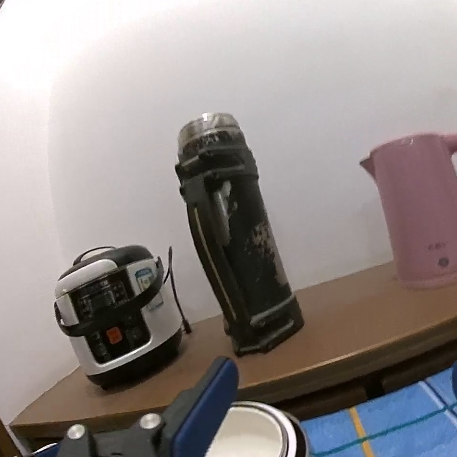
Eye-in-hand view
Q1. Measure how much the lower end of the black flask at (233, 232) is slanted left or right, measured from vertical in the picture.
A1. Right by 16 degrees

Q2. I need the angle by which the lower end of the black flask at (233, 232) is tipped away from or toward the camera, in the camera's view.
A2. Toward by 4 degrees

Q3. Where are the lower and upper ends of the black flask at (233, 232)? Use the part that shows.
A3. (273, 348) and (204, 113)

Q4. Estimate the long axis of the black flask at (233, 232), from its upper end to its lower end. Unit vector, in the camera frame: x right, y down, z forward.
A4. x=0.29, y=0.95, z=-0.08

